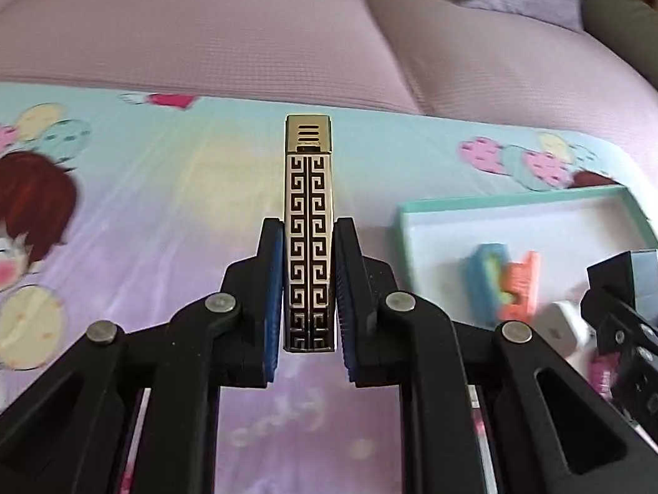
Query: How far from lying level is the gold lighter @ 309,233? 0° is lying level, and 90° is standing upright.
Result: 18 degrees.
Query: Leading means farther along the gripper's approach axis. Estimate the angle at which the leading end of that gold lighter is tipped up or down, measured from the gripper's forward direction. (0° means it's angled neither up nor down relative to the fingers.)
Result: Up by 43 degrees.
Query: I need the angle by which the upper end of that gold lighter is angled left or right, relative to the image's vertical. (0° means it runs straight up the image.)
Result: 0 degrees.
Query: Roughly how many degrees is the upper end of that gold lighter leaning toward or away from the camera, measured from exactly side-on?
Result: Away from the camera by 18 degrees.
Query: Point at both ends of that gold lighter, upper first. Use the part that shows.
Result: 309,114 and 310,352
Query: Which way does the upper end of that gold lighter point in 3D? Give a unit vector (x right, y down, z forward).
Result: x=-0.02, y=-0.97, z=0.25
